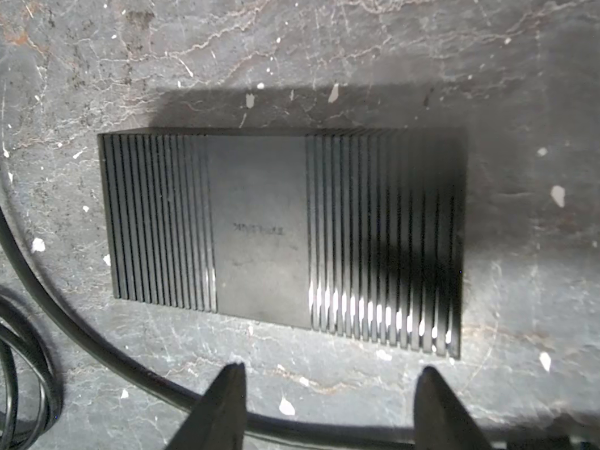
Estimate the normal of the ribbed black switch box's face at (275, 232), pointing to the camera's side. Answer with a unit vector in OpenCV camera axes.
(-0.38, 0.28, -0.88)
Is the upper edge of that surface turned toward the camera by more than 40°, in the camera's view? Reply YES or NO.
NO
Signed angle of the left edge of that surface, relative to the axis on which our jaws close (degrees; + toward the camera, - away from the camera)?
-19
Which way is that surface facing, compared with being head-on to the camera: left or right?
left
